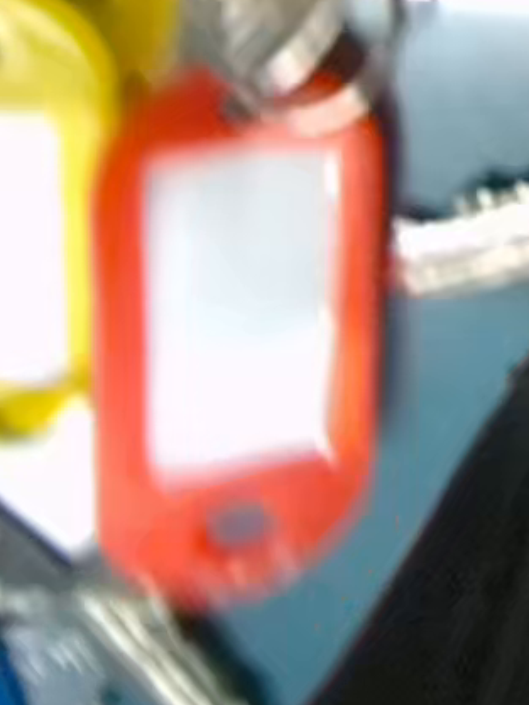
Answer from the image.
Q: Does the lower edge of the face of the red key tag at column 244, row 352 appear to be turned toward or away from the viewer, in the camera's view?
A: Away
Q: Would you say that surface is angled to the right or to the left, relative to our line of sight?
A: Left
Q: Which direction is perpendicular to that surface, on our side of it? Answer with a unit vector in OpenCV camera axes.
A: [-0.17, 0.70, -0.69]
